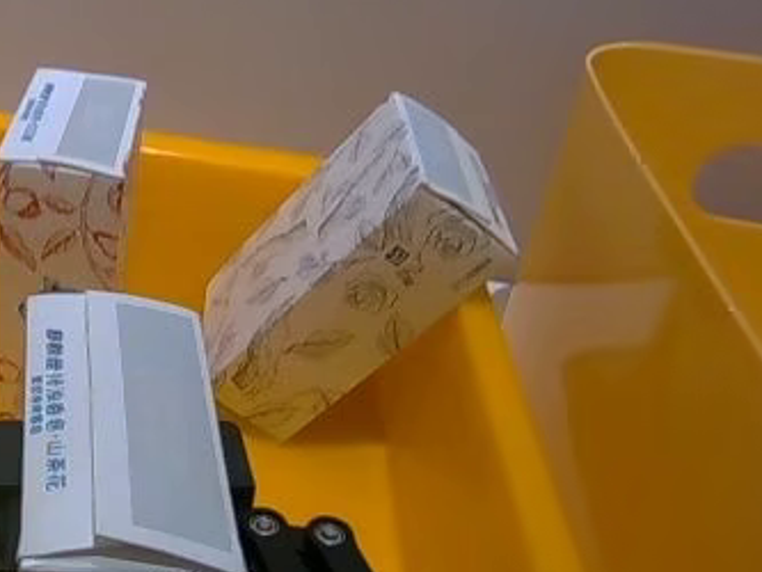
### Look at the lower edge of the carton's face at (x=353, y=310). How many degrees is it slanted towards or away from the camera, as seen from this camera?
35 degrees away

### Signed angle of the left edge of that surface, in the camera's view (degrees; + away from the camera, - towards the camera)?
-2

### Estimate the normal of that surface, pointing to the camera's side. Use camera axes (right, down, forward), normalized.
[0.05, 0.56, -0.83]

